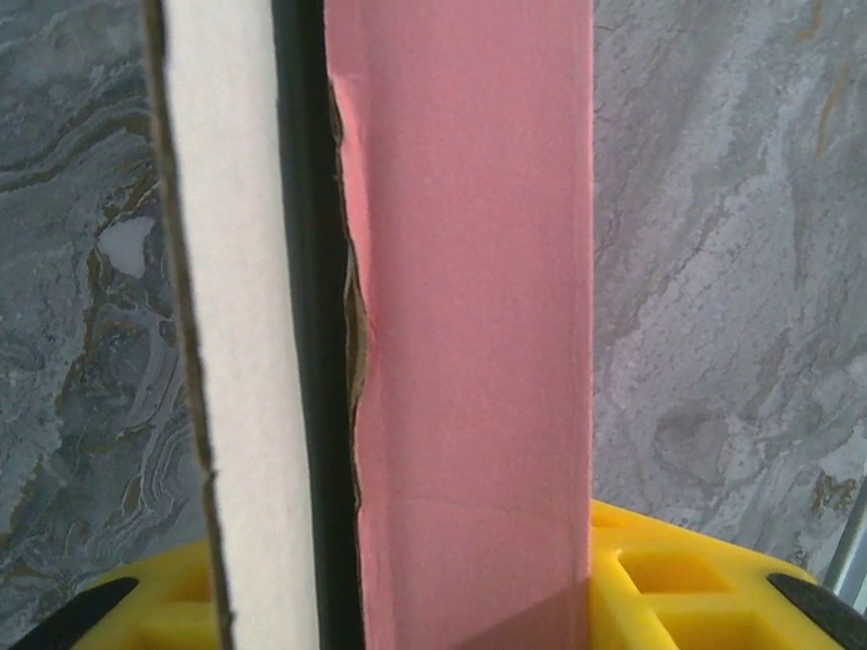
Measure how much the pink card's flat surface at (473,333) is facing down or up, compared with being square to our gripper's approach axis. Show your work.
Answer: Normal (right, down, forward): (0.06, 0.09, -0.99)
Fingers: (0.02, -0.43, 0.90)
Result: Up by 20°
